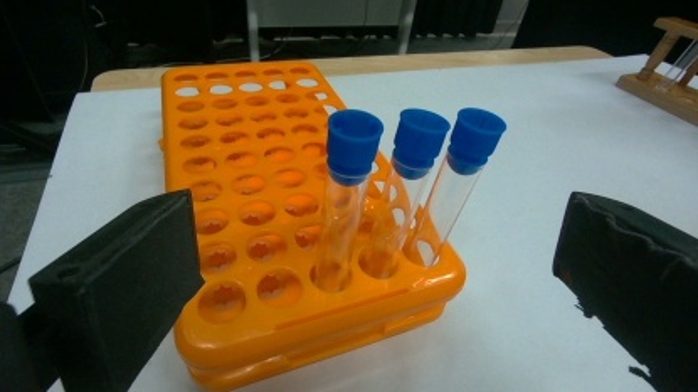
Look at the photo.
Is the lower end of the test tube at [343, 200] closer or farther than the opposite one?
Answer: Farther
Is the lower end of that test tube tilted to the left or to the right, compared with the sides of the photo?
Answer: Left
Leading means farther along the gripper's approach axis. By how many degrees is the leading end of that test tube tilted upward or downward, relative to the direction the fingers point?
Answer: 64 deg down
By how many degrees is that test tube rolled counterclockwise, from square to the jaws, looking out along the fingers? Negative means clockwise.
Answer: -7
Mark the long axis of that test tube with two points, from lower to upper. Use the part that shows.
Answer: [328, 291] and [358, 110]
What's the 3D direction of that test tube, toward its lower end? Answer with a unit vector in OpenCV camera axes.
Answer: x=-0.13, y=0.71, z=0.69
